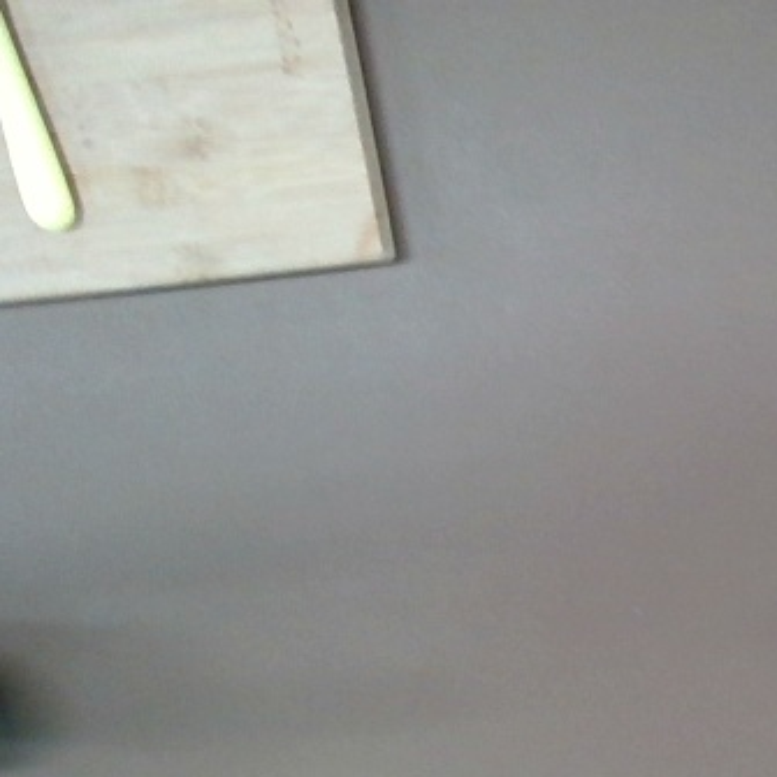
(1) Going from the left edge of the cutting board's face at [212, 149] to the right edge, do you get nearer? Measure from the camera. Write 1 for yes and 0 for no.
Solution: 1
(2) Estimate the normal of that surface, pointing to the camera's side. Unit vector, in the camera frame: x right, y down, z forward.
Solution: [-0.38, 0.12, -0.92]
